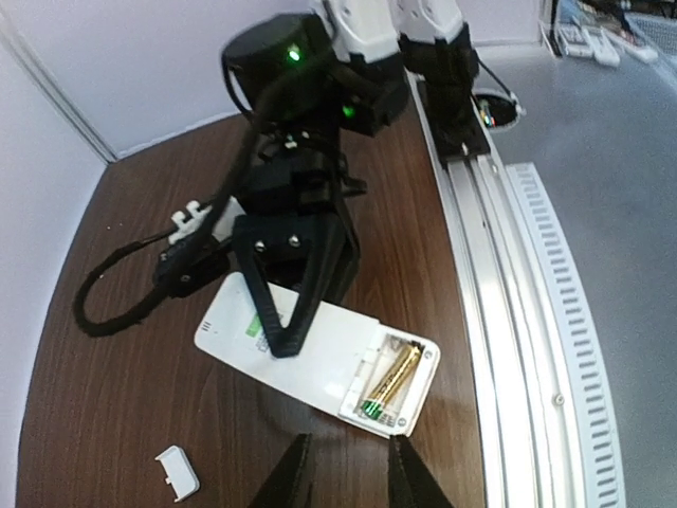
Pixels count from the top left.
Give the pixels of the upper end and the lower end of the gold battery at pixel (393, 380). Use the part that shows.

(418, 345) and (366, 415)

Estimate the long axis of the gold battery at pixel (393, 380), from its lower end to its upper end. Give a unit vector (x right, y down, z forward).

x=0.61, y=-0.73, z=0.30

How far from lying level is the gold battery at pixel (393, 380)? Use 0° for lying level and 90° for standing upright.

1°.

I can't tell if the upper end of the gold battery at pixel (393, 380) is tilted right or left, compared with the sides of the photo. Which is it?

Right.

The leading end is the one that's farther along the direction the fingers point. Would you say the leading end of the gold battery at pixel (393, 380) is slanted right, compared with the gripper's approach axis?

Yes.

